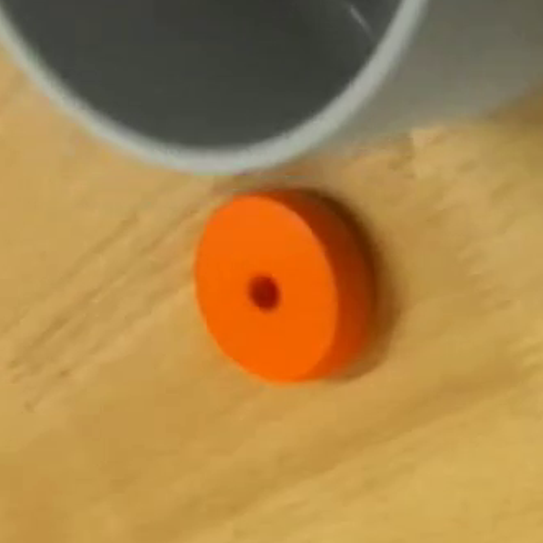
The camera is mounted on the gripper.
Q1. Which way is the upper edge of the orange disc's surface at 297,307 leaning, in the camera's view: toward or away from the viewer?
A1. Toward

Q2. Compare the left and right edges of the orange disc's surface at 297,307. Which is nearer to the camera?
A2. Right

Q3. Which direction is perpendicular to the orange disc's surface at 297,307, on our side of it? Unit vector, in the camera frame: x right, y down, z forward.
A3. x=-0.69, y=0.15, z=-0.70

